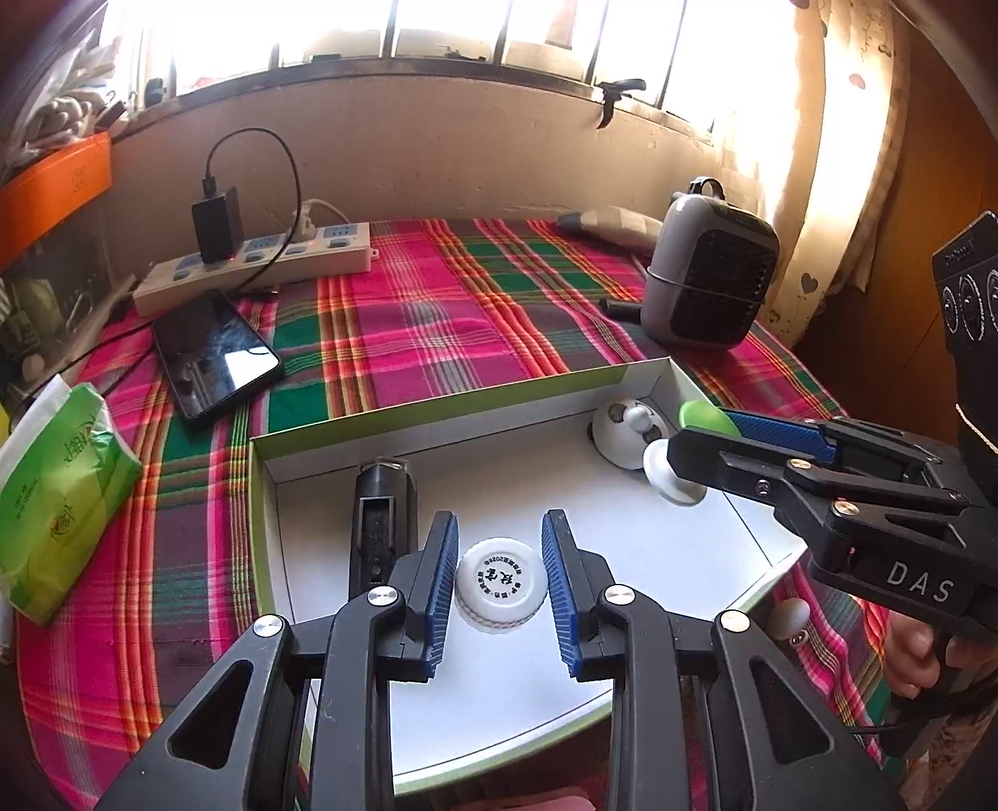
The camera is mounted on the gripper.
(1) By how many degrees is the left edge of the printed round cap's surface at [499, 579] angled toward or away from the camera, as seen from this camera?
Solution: 7° toward
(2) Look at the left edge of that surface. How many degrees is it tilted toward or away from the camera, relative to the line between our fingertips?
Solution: 5° toward
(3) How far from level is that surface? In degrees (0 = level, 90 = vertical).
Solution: 4°
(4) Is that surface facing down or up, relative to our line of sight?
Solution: up
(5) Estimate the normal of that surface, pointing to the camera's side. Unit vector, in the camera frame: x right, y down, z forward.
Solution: x=0.11, y=-0.66, z=-0.75
